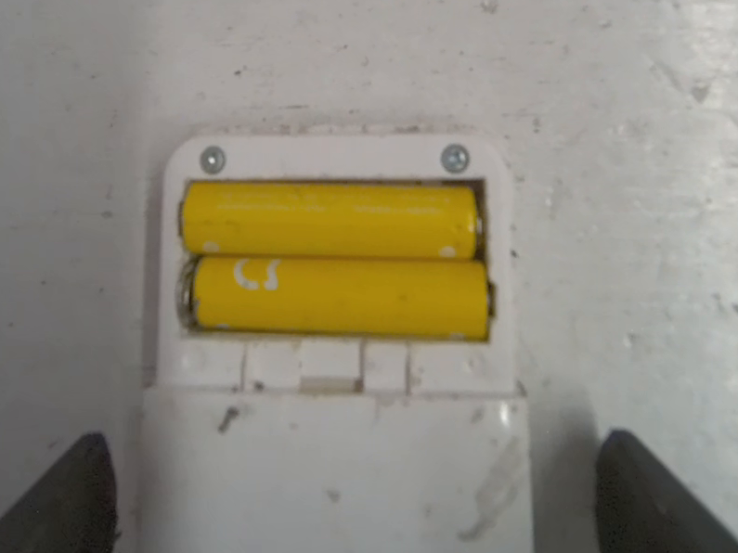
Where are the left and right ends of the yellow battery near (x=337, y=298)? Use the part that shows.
(x=186, y=293) and (x=488, y=303)

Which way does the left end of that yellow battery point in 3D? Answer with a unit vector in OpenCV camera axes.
(-1.00, -0.01, 0.04)

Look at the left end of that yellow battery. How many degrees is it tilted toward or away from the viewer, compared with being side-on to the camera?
5 degrees away

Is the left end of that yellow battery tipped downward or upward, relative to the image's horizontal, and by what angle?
2 degrees up

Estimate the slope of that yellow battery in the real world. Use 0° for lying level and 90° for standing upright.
1 degree

